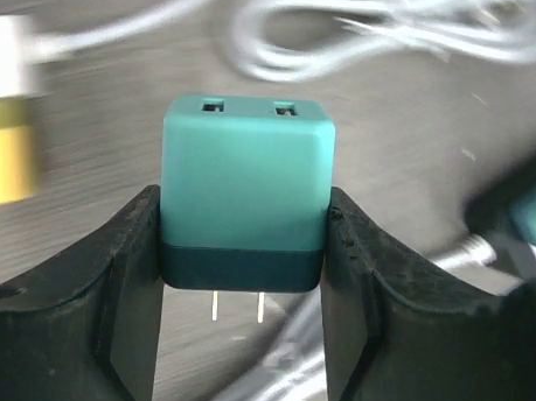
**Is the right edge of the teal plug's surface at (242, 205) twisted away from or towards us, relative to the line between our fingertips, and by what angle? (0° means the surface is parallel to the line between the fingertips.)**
Towards by 1°.

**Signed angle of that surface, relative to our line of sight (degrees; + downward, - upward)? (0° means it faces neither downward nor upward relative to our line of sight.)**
20

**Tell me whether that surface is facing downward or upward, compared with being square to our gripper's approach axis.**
Up.

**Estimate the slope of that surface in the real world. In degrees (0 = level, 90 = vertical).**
17°.

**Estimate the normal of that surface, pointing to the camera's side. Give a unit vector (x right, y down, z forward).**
(0.03, 0.33, -0.94)

